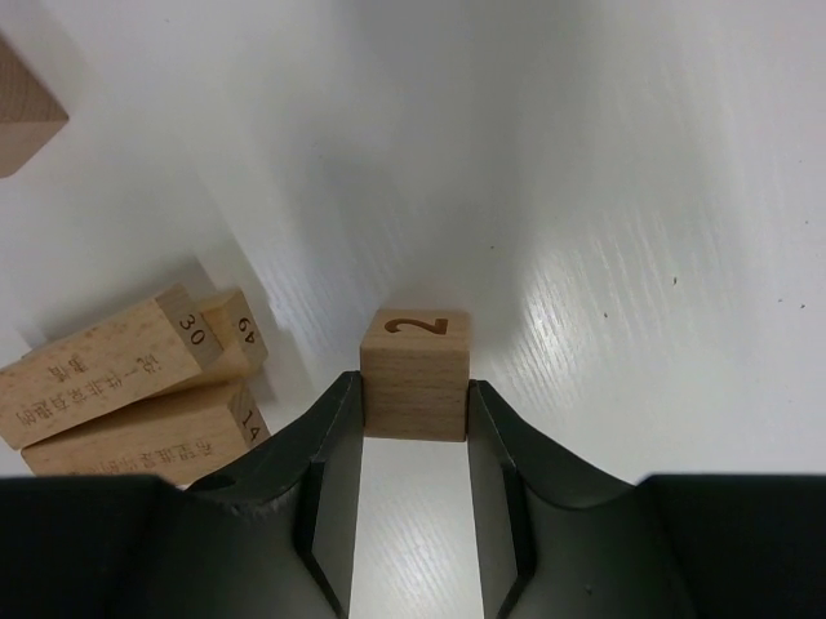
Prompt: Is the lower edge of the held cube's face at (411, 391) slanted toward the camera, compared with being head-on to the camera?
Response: no

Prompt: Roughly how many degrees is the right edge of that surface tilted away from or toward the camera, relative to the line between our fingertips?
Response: 7 degrees toward

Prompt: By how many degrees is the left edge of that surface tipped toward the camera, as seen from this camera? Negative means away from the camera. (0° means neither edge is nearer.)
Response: -9

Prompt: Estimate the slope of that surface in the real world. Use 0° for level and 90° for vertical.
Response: 3 degrees

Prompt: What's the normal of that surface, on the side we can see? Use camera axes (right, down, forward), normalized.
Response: [-0.13, 0.33, -0.93]

